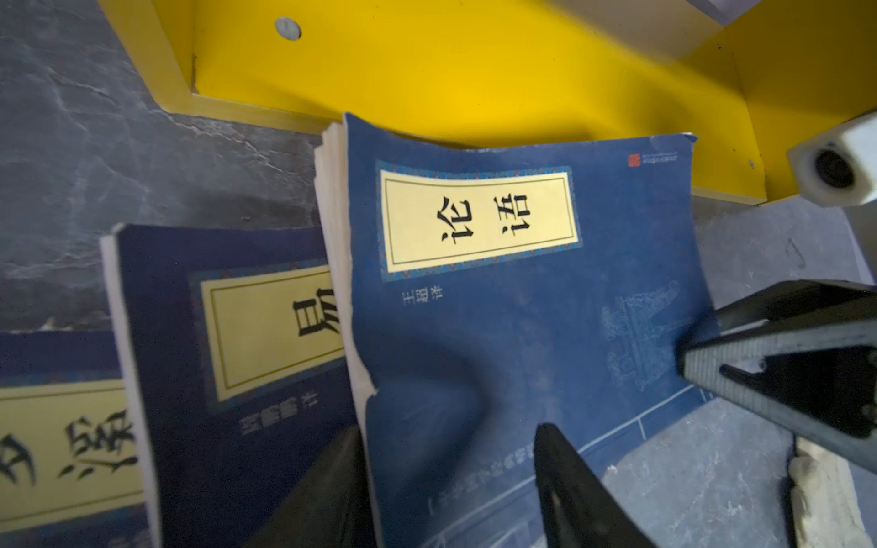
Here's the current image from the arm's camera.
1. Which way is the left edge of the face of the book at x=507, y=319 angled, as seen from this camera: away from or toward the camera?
Toward the camera.
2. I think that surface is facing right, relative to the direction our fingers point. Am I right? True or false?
True.
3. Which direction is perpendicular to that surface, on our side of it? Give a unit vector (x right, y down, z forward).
x=0.40, y=-0.13, z=-0.91
